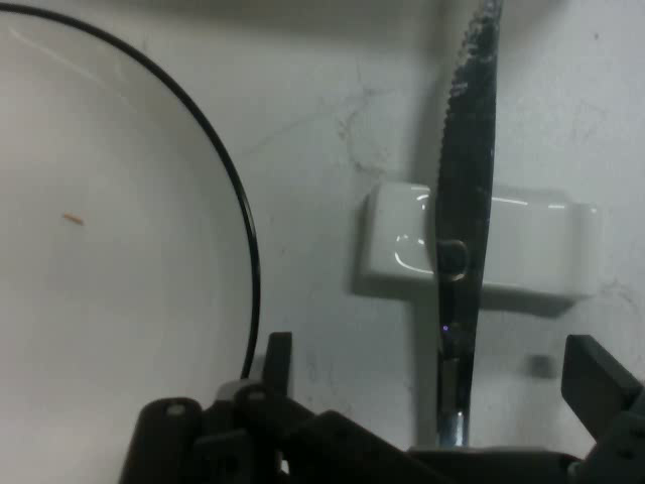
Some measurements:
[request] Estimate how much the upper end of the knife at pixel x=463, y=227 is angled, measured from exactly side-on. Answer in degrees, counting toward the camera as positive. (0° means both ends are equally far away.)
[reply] 5
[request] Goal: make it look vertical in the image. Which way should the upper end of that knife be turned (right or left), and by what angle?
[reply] Turn it 3 deg left
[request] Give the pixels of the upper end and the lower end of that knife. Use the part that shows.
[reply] x=476, y=0 and x=452, y=447
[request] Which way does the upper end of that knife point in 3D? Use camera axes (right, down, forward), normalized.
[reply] [0.03, -0.99, -0.10]
